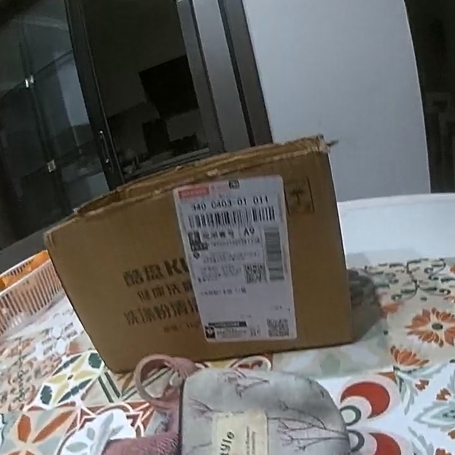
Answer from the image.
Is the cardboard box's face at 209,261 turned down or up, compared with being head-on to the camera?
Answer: Down
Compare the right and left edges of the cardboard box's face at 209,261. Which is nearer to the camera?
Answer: Right
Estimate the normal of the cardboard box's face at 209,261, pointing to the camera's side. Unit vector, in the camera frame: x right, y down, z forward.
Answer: x=-0.21, y=0.32, z=-0.92
